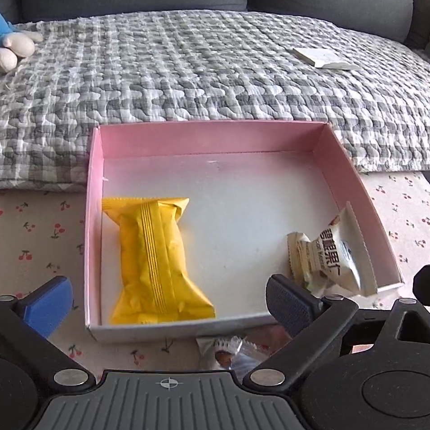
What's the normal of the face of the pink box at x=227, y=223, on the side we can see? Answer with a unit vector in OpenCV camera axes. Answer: x=0.14, y=-0.57, z=-0.81
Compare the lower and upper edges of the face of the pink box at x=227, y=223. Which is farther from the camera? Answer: Upper.
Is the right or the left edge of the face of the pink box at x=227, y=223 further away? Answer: Right.
